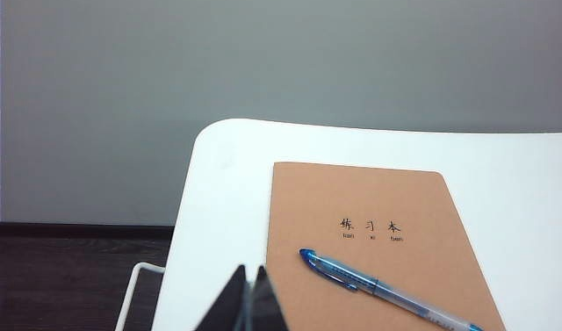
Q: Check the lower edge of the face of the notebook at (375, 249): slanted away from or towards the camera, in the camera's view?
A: towards
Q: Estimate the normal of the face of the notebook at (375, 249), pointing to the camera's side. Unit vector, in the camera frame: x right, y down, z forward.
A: (0.05, -0.75, -0.66)
